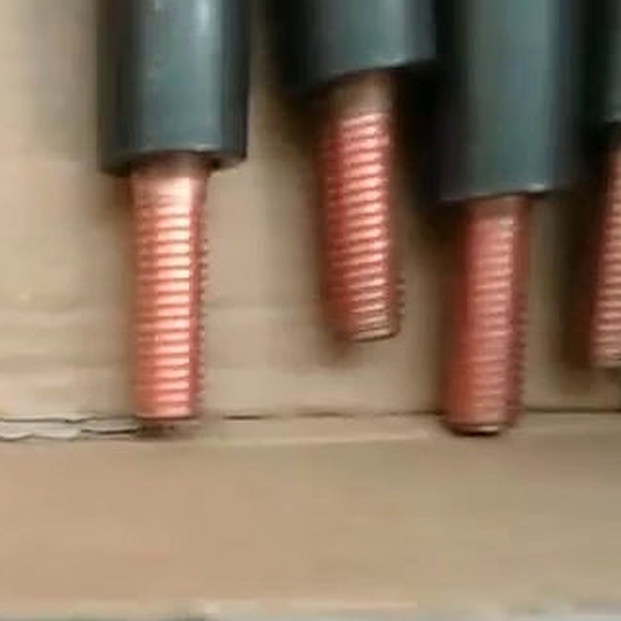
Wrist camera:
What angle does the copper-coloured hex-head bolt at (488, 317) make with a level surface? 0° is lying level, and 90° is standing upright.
7°
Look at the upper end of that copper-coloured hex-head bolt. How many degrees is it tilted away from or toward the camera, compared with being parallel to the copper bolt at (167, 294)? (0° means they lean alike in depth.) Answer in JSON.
{"direction": "toward", "degrees": 8}
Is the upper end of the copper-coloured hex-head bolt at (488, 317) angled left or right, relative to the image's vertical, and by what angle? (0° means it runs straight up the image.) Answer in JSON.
{"direction": "right", "degrees": 5}
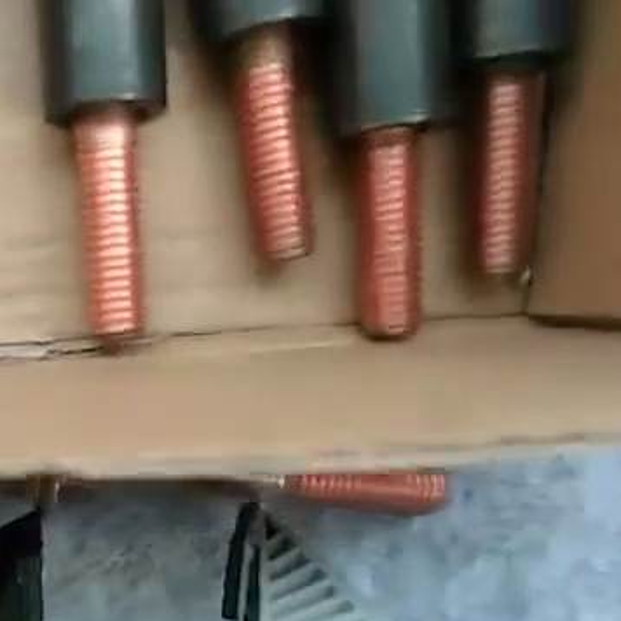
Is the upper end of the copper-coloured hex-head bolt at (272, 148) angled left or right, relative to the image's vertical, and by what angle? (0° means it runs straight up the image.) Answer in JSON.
{"direction": "left", "degrees": 7}
